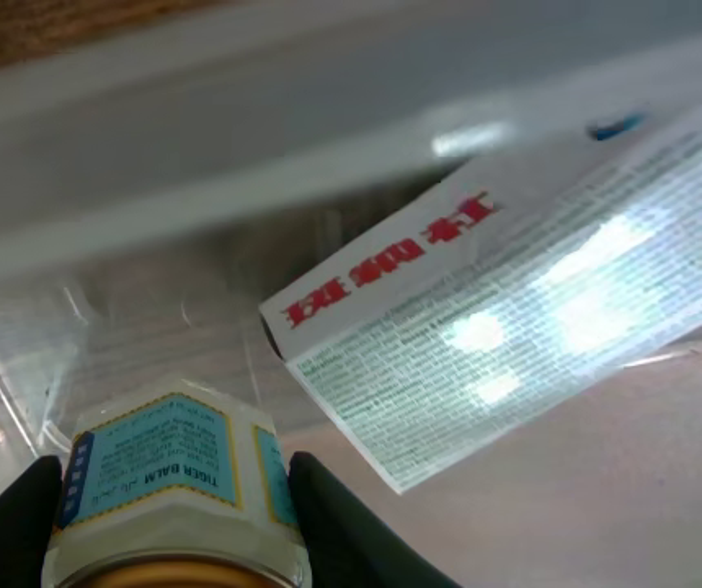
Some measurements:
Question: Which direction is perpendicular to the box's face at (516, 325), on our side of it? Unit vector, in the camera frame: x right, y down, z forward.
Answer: [0.28, 0.48, -0.83]

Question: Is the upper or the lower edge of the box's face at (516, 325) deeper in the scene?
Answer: the lower edge

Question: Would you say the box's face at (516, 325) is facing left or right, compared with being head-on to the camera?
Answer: right

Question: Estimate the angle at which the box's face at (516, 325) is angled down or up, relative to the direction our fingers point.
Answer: down by 3°

